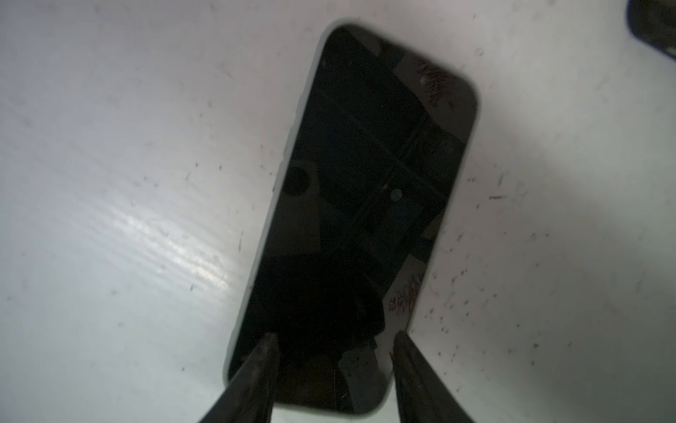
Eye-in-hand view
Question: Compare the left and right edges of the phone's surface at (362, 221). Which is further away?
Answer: Right.

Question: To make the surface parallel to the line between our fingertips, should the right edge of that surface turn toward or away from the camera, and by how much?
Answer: Turn it toward the camera by 10 degrees.

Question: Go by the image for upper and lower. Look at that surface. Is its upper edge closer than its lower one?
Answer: Yes.

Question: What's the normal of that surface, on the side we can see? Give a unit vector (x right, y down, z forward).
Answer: (0.20, 0.15, -0.97)

